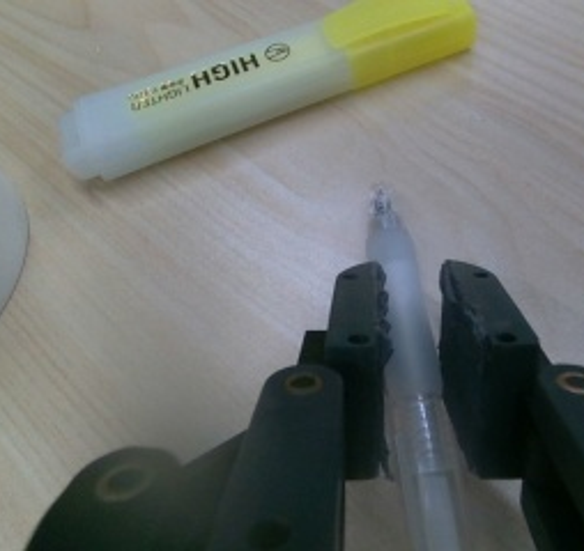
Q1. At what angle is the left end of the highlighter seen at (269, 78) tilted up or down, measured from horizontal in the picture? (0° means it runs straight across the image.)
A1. 17 degrees down

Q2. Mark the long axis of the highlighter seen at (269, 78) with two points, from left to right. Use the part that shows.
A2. (56, 146) and (473, 15)

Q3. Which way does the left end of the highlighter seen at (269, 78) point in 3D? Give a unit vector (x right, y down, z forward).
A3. x=-0.94, y=0.34, z=0.05

